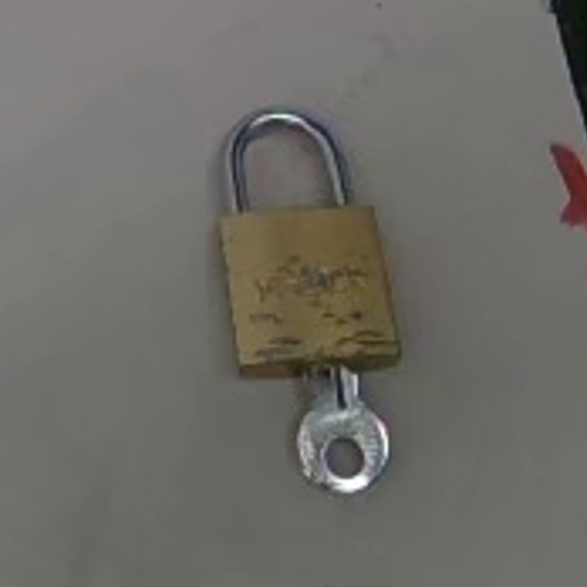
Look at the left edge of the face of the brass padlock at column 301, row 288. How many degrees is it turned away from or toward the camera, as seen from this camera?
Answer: 1° toward
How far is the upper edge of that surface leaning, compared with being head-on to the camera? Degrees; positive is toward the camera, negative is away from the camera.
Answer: -19
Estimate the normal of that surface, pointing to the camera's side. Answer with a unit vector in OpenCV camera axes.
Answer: [0.01, -0.31, -0.95]
